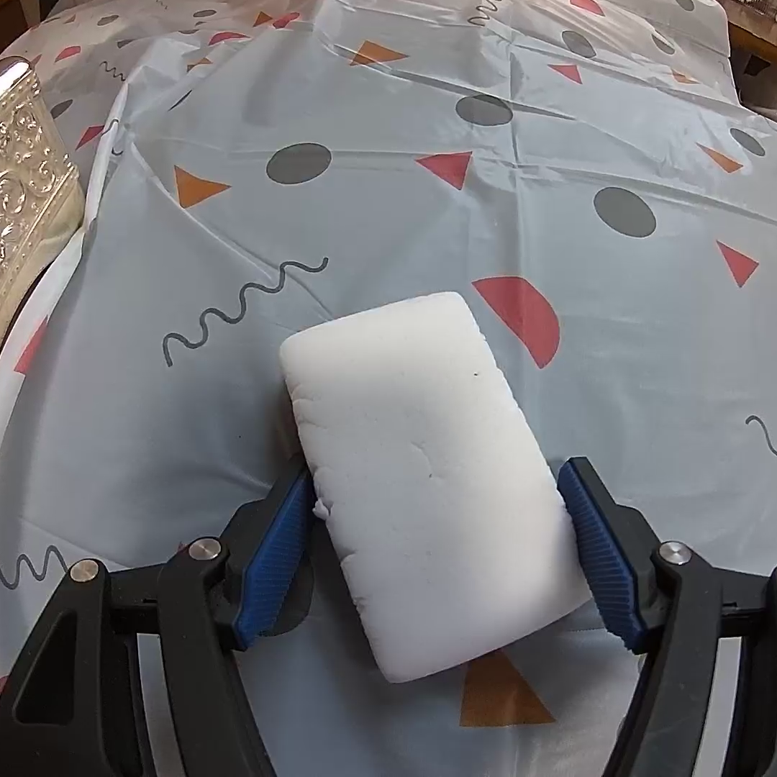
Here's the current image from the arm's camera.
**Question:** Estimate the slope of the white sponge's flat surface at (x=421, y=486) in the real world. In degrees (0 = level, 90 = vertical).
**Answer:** 3 degrees.

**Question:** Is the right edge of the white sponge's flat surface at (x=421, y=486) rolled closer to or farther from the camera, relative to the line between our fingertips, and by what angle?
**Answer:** Farther from the camera by 3 degrees.

